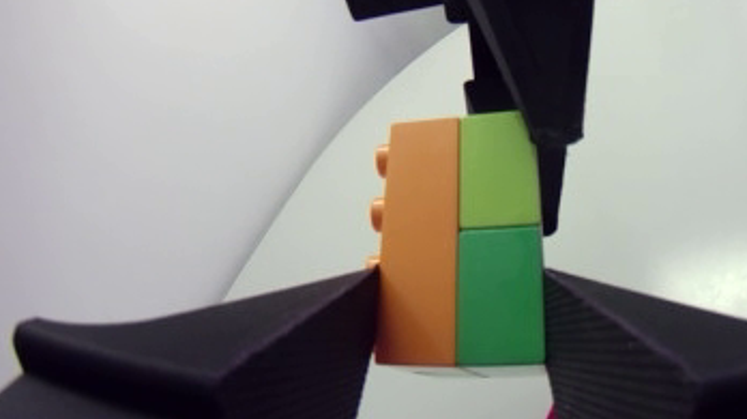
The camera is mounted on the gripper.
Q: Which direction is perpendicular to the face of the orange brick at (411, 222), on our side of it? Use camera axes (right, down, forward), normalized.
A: [-0.29, -0.31, -0.90]
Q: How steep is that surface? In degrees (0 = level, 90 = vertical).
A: 37°
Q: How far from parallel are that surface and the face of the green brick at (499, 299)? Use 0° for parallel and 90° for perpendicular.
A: 7°
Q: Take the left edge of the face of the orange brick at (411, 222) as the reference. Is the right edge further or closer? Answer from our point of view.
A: closer
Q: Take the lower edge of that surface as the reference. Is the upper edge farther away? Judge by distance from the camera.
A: yes
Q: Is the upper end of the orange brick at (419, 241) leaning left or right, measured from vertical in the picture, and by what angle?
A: 2° right
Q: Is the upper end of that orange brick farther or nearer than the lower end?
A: farther
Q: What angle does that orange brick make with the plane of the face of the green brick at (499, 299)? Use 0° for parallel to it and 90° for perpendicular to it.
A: 5°
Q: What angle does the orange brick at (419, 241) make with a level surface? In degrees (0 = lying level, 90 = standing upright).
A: 25°
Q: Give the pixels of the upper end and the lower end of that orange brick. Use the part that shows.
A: (424, 117) and (416, 364)
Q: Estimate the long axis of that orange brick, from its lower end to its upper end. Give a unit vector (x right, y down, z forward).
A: [0.07, -0.94, 0.32]
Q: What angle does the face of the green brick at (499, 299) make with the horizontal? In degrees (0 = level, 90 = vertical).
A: 30°
